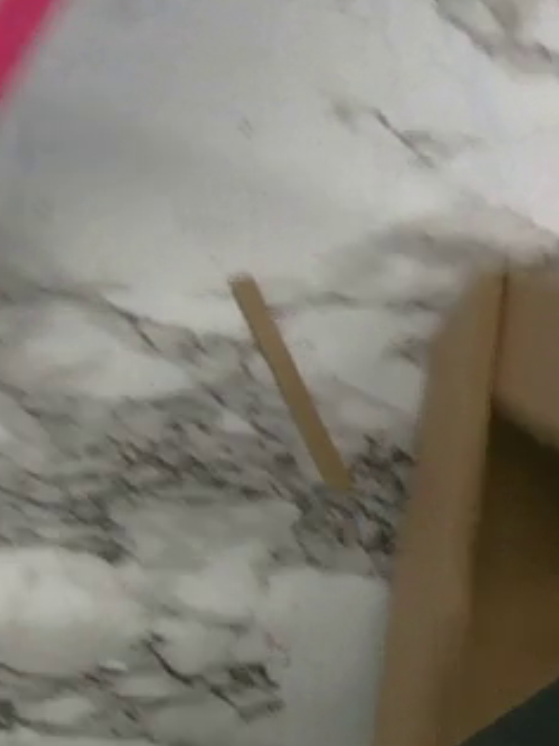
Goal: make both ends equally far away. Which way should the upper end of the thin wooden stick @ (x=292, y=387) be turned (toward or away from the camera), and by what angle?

turn it 7° toward the camera

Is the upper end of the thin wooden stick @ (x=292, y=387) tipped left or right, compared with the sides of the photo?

left

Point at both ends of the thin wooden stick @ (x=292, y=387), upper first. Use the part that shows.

(x=238, y=276) and (x=343, y=493)

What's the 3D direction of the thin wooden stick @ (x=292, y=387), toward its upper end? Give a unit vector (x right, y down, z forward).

[-0.39, -0.91, 0.13]

